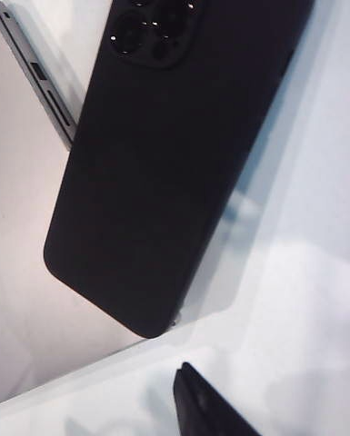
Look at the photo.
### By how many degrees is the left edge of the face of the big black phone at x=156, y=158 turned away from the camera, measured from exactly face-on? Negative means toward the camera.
25

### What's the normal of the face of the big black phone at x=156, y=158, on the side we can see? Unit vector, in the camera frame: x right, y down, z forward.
[-0.38, 0.13, -0.91]

